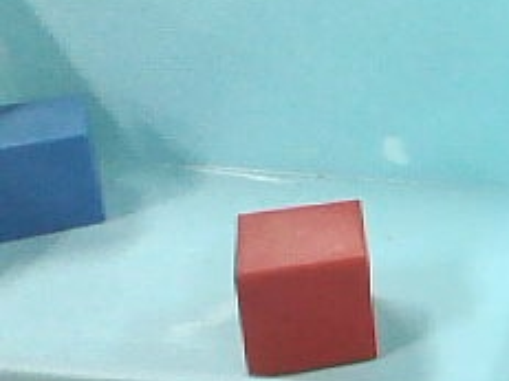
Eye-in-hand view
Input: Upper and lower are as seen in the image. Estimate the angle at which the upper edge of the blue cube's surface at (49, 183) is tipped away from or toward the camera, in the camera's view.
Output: 26 deg toward the camera
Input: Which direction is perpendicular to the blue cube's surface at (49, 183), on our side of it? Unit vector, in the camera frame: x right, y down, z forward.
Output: [0.13, 0.45, -0.88]
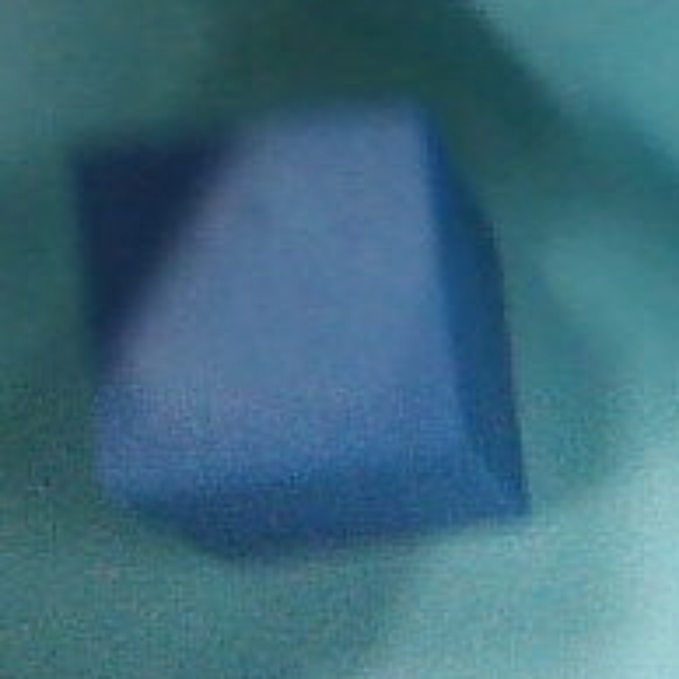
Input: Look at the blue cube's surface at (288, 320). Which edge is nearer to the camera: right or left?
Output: the right edge
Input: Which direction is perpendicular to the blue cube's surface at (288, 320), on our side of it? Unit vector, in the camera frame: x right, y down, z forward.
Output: [-0.26, -0.28, -0.92]
